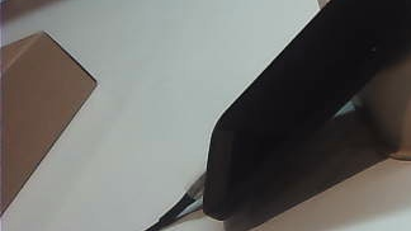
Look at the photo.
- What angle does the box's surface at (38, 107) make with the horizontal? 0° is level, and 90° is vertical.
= 89°
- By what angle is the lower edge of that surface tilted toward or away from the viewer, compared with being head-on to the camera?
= toward by 16°
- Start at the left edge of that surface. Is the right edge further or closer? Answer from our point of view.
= further
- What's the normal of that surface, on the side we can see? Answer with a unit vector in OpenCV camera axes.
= x=0.74, y=-0.22, z=-0.63
